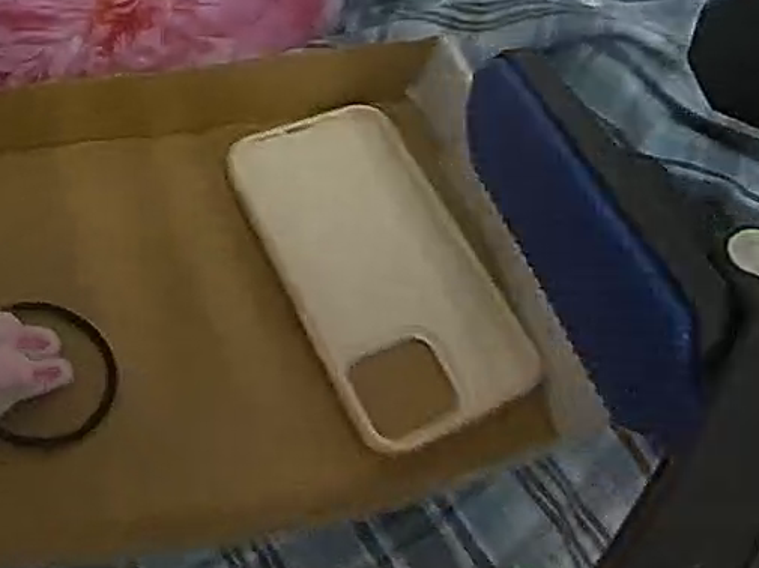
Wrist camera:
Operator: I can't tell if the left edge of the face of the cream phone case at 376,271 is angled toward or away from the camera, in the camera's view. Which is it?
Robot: toward
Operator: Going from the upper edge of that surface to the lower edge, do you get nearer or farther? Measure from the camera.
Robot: nearer
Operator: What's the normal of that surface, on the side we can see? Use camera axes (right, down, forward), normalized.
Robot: [0.25, -0.41, -0.88]
